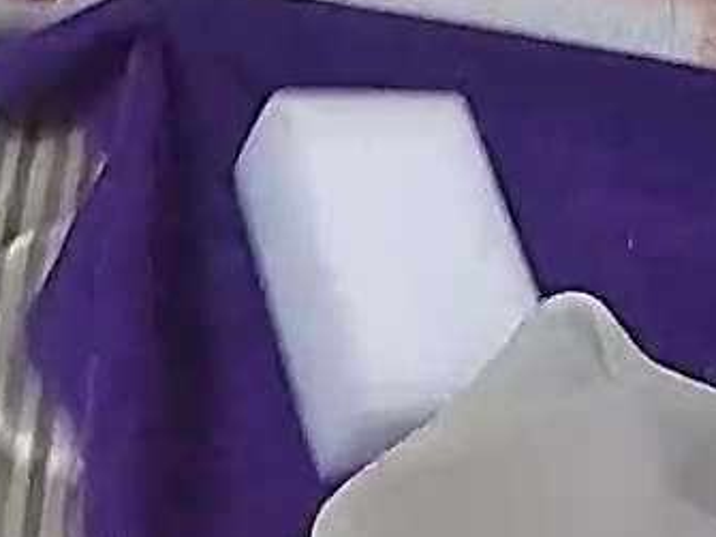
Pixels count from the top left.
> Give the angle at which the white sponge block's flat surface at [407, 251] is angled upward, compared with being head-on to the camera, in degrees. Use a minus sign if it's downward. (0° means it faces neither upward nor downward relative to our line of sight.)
34
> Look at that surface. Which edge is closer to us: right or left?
the left edge
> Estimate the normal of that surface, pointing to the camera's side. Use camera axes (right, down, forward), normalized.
x=0.31, y=-0.52, z=-0.79
